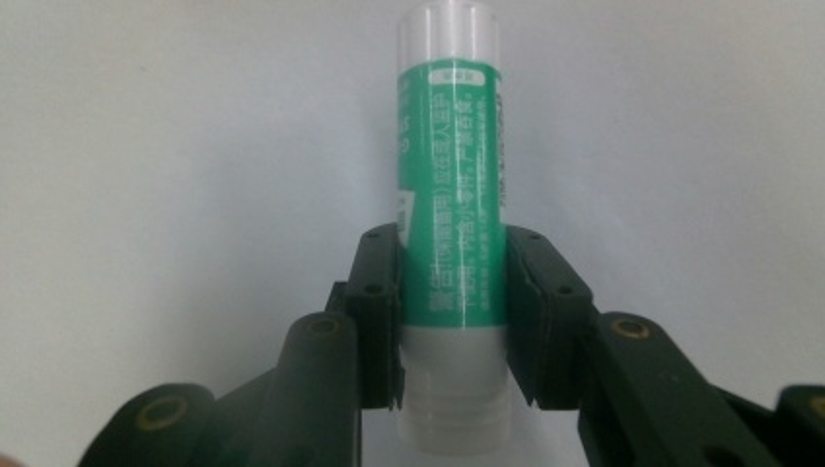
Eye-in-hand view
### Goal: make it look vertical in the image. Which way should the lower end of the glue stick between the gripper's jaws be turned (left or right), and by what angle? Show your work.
Ends: lower (451, 454); upper (453, 0)
Result: 0 degrees

